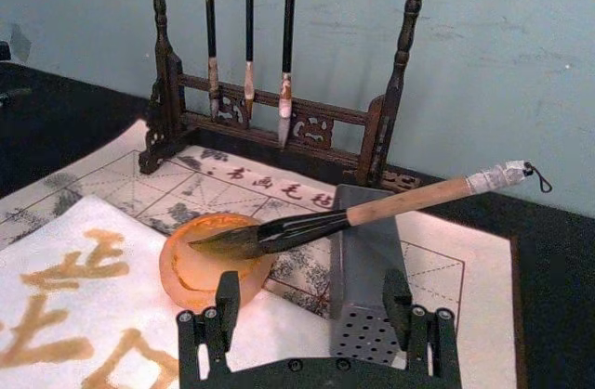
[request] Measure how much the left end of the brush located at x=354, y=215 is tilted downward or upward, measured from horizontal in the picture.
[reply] 15 deg down
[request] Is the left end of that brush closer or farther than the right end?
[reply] farther
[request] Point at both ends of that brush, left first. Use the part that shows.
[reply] x=191, y=258 and x=533, y=167
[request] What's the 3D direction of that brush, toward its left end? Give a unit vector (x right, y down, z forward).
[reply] x=-0.89, y=0.27, z=0.37
